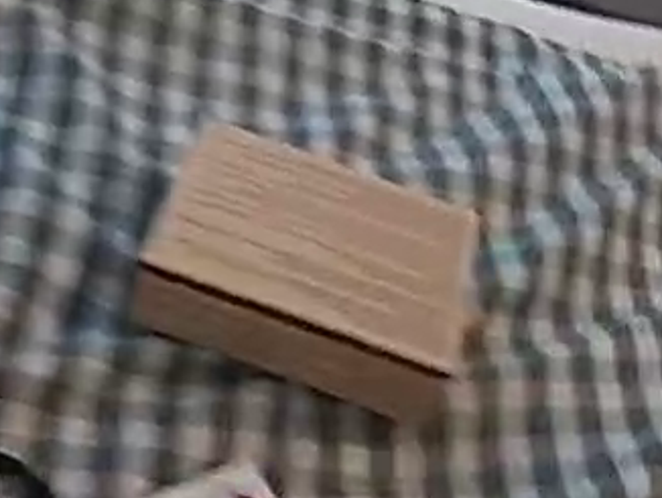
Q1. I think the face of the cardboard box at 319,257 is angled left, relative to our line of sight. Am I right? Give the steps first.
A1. Normal (right, down, forward): [0.26, -0.65, -0.72]
Result: No.

